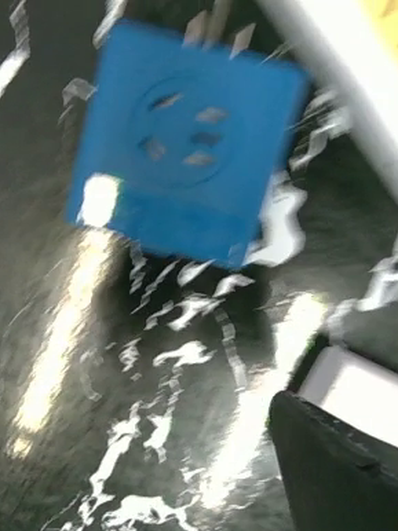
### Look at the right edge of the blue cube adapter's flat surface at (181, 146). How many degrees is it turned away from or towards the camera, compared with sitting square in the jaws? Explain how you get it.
Normal (right, down, forward): (0.00, 0.07, -1.00)
Line between the fingertips: (0.99, 0.02, 0.13)
Result: 7 degrees towards.

